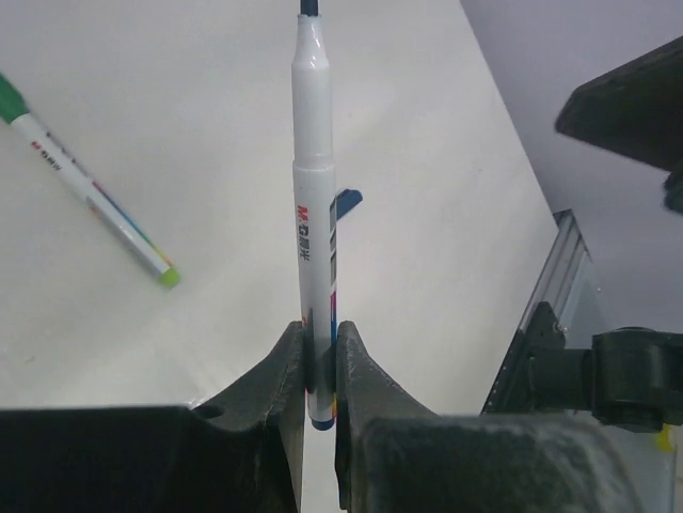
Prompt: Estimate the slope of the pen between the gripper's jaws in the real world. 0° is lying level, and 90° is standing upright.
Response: 32 deg

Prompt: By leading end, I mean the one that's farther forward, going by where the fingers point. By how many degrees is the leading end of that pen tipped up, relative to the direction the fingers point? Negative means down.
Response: 74

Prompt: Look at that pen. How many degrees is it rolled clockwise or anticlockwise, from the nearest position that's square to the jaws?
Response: 0 deg

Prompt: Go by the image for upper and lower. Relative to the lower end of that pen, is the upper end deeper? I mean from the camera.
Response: nope

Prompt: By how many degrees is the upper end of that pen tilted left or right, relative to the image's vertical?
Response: left by 2 deg

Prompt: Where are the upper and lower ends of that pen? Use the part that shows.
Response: column 309, row 0 and column 322, row 430

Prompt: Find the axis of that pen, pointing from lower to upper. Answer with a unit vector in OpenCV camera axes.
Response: (0.00, -0.85, -0.52)

